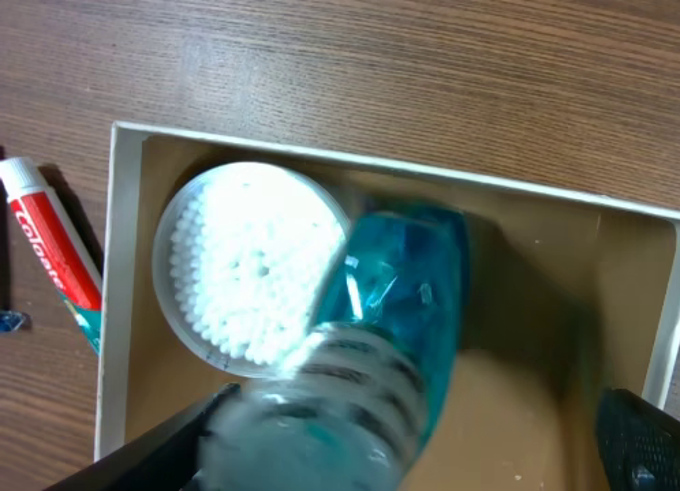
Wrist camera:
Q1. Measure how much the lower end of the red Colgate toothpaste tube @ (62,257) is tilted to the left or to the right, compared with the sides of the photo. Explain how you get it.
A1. Ends: lower (103,348); upper (17,158)
Result: 24° right

